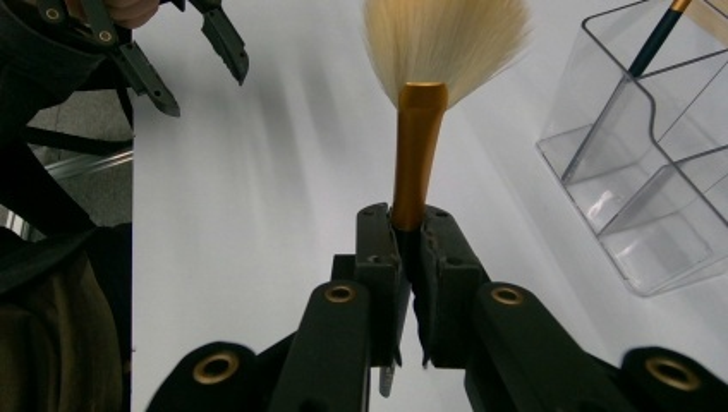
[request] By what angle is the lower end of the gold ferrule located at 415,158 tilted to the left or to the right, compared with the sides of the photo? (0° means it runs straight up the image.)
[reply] To the left by 7 degrees
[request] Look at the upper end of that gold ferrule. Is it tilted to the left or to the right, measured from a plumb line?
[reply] To the right
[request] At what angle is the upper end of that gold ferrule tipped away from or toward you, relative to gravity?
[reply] Away from me by 26 degrees
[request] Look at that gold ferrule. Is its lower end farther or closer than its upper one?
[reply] Farther
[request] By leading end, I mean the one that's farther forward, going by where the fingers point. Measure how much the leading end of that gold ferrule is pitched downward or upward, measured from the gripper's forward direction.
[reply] Downward by 72 degrees
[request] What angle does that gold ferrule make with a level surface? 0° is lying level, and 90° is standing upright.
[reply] 63 degrees
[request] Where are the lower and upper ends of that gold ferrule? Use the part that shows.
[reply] 406,230 and 423,81
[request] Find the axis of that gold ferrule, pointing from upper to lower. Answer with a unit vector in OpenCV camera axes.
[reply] x=-0.02, y=0.81, z=0.59
